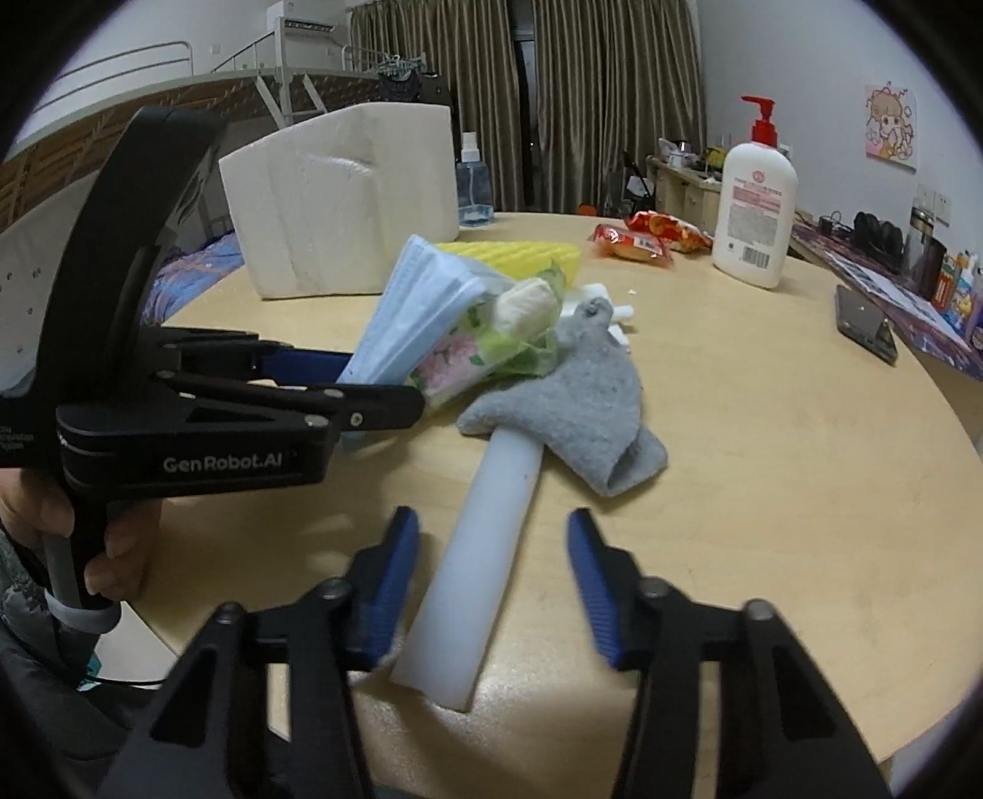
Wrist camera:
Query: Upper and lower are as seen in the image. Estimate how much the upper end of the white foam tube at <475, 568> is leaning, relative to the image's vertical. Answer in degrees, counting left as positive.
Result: -20
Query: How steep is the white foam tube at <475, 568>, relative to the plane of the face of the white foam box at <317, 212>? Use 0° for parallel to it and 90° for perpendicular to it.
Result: 84°
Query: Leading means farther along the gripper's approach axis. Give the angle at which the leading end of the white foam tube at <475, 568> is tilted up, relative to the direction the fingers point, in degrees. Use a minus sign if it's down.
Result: 31
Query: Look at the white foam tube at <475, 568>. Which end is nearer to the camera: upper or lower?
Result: lower
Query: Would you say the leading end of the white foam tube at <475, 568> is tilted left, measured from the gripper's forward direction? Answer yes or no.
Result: no
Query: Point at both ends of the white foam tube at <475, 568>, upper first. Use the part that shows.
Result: <522, 432> and <424, 699>
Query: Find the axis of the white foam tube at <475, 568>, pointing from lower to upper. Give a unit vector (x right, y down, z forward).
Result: (0.30, -0.65, 0.70)
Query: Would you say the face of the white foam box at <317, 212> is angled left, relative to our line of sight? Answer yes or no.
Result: yes
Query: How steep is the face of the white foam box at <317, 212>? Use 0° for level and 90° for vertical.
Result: 90°
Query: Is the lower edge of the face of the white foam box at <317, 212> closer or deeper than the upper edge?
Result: deeper
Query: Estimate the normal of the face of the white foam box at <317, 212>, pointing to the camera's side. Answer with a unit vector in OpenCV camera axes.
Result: (-0.19, 0.64, -0.74)
